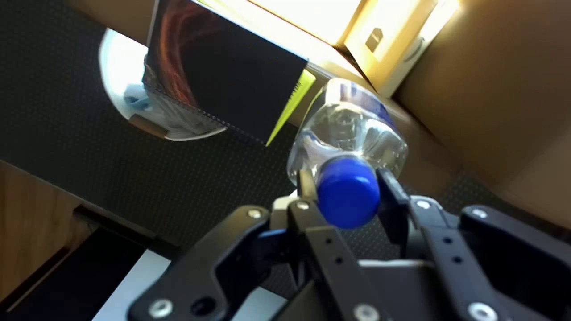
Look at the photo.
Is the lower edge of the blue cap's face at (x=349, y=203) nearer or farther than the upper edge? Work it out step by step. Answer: Normal (right, down, forward): [-0.10, 0.28, -0.96]
Result: farther
